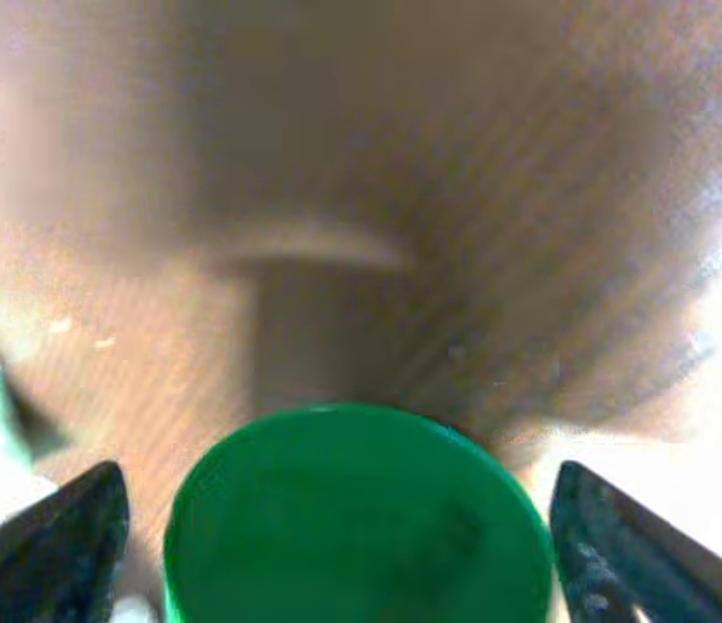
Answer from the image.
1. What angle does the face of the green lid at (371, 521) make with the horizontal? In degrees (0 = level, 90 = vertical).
61°
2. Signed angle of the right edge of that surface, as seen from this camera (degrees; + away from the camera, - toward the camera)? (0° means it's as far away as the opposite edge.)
4
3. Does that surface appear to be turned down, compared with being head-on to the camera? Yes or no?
No
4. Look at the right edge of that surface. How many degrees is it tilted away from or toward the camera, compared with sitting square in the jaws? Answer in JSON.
{"direction": "away", "degrees": 1}
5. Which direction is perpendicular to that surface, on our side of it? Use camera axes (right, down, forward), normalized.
[0.05, -0.51, -0.86]
